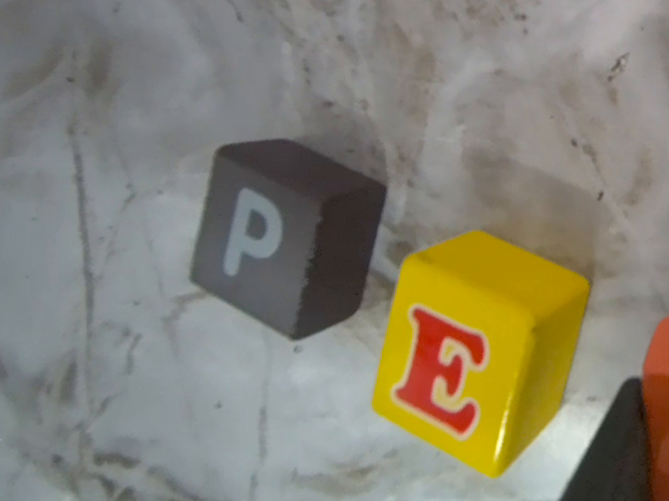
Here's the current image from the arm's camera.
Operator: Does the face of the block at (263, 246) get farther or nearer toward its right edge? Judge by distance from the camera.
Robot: nearer
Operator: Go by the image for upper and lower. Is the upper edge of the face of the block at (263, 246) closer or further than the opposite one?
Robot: closer
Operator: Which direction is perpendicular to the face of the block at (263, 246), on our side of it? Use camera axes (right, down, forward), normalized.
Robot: x=-0.74, y=0.22, z=-0.64
